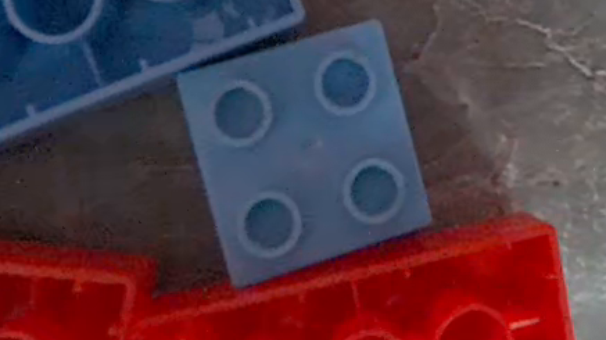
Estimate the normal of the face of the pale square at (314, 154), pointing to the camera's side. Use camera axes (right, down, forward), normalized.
x=-0.01, y=0.08, z=-1.00
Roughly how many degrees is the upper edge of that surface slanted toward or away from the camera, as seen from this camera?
toward the camera by 4 degrees
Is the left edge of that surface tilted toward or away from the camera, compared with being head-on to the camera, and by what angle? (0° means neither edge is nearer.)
0 degrees
